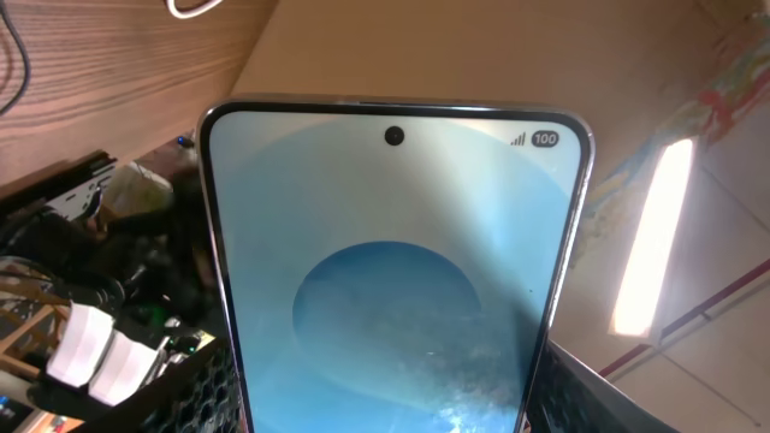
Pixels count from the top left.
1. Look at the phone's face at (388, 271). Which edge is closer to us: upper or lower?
Upper
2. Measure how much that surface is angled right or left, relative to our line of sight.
0°
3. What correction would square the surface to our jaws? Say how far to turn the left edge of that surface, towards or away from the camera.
Turn it 1° towards the camera
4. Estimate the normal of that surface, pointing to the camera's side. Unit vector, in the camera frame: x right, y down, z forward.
x=-0.01, y=0.37, z=-0.93
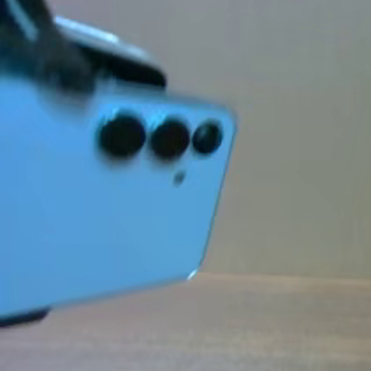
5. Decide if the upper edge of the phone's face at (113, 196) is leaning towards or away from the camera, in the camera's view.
Towards
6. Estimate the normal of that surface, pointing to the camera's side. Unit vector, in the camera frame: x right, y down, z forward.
x=0.60, y=0.38, z=-0.70
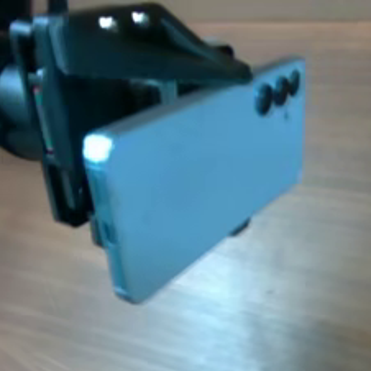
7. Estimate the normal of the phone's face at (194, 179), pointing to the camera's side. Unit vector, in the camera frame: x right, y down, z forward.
x=0.74, y=0.19, z=-0.64
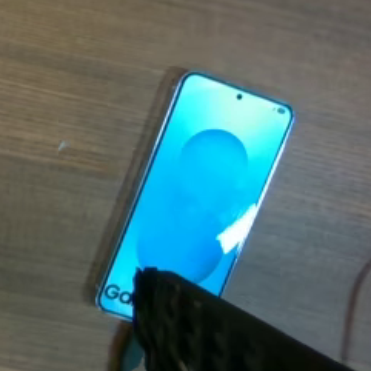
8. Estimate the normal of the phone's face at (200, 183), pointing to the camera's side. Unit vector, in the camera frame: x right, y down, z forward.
x=0.48, y=0.22, z=-0.85
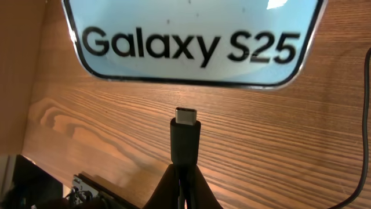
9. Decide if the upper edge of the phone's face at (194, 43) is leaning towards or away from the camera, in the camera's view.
Towards
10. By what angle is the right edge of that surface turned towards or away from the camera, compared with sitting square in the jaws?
7° towards
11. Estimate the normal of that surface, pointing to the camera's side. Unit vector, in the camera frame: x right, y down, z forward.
x=-0.12, y=0.49, z=-0.86
